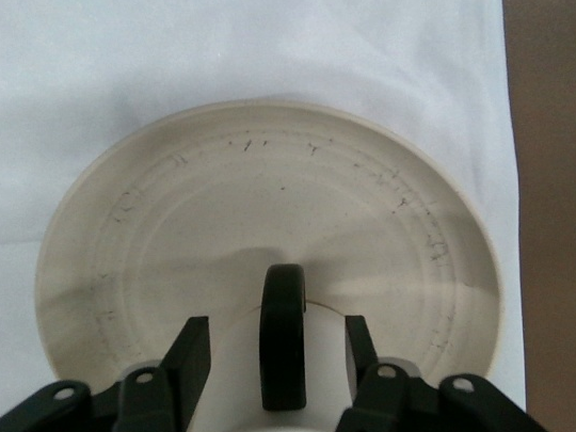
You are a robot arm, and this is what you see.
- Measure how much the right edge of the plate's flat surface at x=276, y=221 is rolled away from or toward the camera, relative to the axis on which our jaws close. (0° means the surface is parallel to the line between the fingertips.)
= toward by 2°
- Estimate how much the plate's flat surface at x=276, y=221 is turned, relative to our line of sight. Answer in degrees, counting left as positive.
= 5
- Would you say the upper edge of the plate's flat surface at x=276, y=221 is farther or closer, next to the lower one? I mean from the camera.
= closer
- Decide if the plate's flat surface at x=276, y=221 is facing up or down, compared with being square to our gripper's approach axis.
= down
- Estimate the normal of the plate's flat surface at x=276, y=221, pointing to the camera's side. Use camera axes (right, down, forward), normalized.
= [-0.06, 0.37, -0.93]
